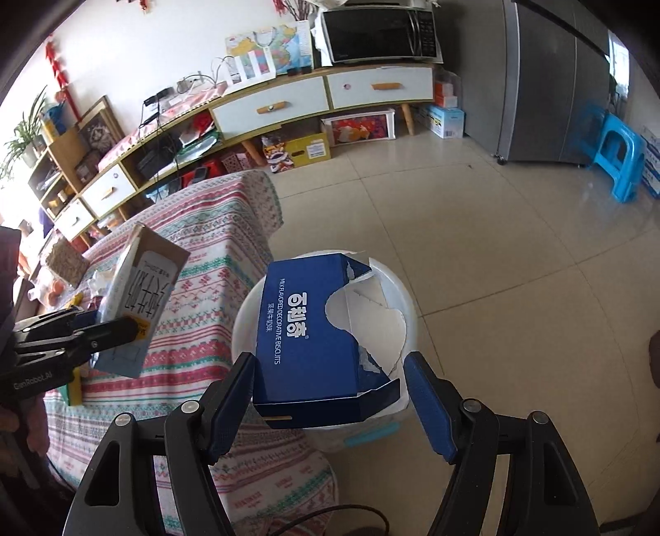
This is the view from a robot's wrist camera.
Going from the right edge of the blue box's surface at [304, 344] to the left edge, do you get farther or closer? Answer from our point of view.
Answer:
Farther.
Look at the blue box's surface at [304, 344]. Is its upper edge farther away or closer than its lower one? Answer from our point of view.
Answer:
Farther away.
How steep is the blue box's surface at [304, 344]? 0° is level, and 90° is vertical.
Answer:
7°.
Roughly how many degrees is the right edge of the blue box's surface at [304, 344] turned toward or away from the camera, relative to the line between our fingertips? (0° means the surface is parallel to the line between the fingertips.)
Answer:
10° toward.
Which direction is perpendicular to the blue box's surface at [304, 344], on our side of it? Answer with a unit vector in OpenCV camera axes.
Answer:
(-0.17, -0.70, -0.69)
